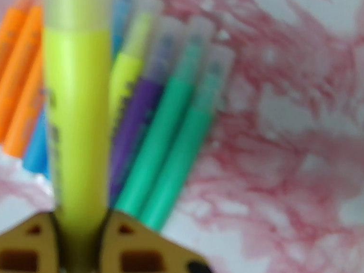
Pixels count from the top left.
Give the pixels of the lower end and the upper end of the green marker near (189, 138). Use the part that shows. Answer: (146, 227) and (224, 46)
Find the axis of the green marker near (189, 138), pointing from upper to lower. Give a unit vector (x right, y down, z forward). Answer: x=-0.39, y=0.92, z=0.07
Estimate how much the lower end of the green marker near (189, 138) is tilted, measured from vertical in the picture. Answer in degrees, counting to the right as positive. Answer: -23
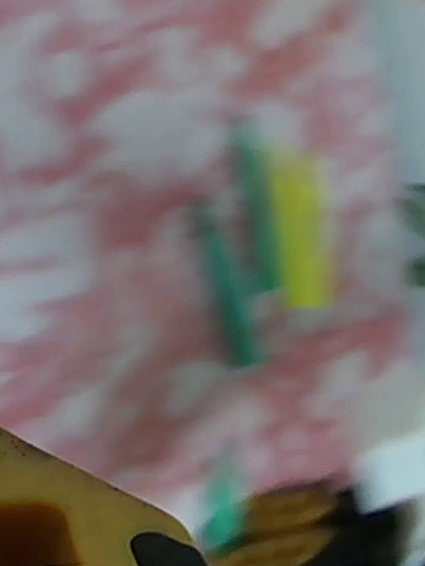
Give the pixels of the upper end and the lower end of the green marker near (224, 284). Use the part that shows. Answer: (198, 201) and (249, 367)
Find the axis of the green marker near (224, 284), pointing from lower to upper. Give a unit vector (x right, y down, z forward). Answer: x=-0.32, y=-0.91, z=-0.26
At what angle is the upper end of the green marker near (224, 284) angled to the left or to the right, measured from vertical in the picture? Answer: left by 17°
